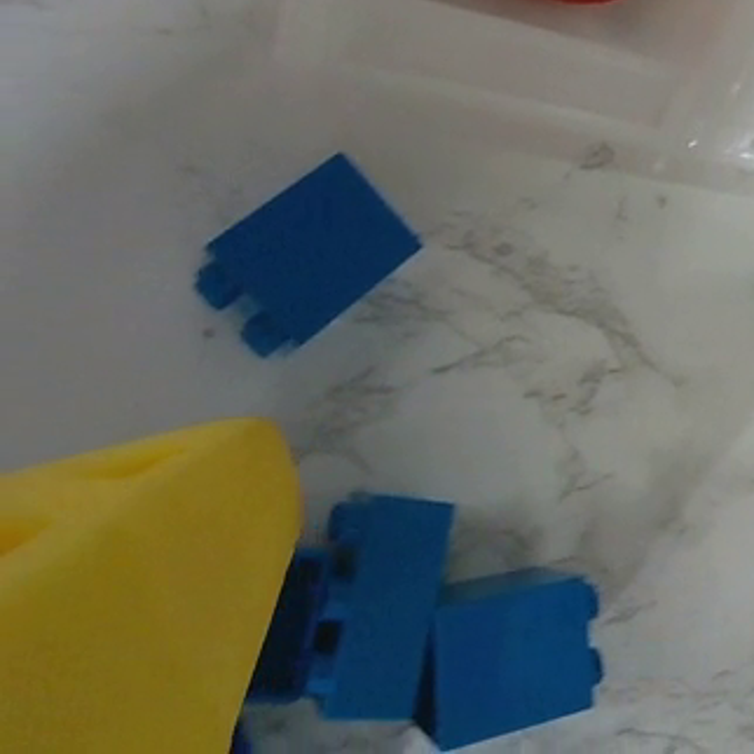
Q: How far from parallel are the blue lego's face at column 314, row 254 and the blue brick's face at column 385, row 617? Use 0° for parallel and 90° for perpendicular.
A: 3°.
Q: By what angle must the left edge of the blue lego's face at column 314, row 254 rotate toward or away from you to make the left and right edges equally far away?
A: Turn it away from me by 8°.
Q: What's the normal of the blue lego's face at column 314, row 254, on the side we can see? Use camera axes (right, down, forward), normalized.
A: x=0.19, y=-0.05, z=-0.98
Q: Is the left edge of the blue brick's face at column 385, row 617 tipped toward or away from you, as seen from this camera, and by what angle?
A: Toward me by 10°.
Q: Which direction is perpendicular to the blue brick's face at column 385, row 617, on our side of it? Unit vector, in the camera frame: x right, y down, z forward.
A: x=0.15, y=-0.07, z=-0.99
